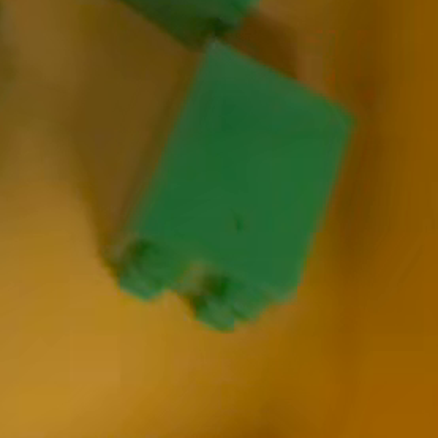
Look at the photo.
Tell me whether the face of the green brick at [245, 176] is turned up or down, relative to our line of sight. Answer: Up
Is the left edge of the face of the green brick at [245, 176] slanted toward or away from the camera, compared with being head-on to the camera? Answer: Toward
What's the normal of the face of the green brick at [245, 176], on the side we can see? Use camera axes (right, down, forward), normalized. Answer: [0.20, -0.19, -0.96]
